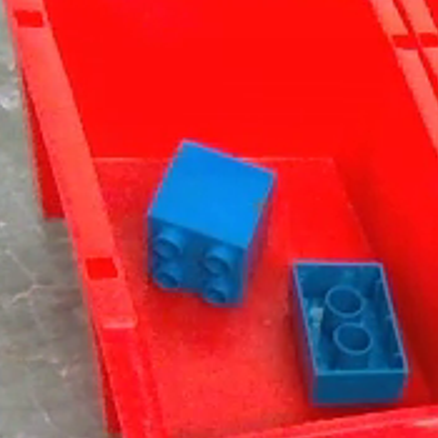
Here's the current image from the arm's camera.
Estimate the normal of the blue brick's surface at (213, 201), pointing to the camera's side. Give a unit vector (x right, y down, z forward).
(0.07, -0.68, -0.73)
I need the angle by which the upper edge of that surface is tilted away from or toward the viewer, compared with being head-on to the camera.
44° away from the viewer
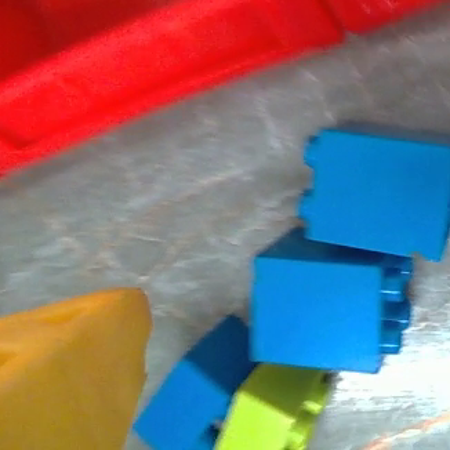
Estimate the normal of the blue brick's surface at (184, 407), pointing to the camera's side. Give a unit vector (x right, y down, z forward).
(-0.48, 0.26, -0.84)
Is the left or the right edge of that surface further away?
the left edge
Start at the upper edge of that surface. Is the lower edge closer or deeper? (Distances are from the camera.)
deeper
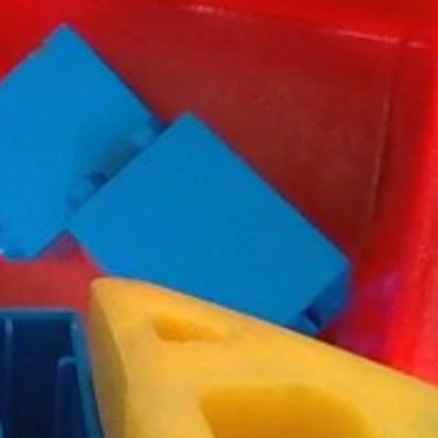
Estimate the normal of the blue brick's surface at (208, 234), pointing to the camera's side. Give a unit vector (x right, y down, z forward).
(-0.14, -0.34, -0.93)
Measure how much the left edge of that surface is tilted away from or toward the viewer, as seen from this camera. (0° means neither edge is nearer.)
9° away from the viewer
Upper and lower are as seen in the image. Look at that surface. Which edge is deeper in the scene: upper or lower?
the upper edge
